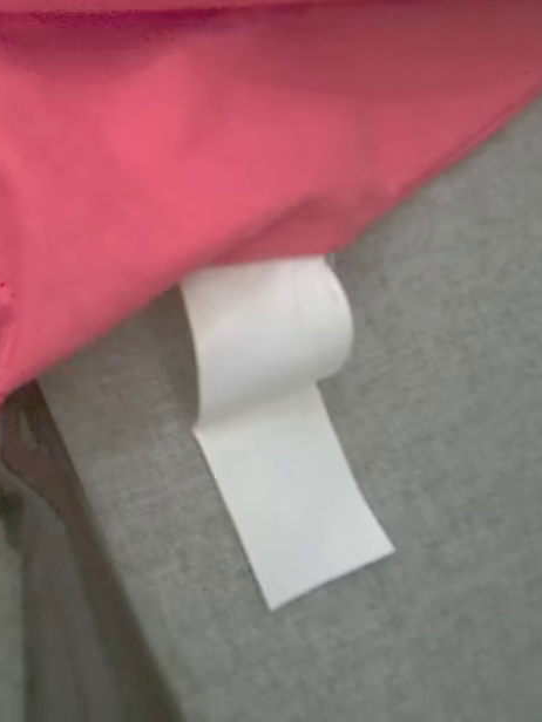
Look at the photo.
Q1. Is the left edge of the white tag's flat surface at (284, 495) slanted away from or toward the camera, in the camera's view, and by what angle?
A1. 31° toward

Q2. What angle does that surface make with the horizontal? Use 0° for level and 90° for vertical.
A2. 4°

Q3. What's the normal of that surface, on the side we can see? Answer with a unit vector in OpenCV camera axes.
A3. (0.51, -0.10, -0.86)

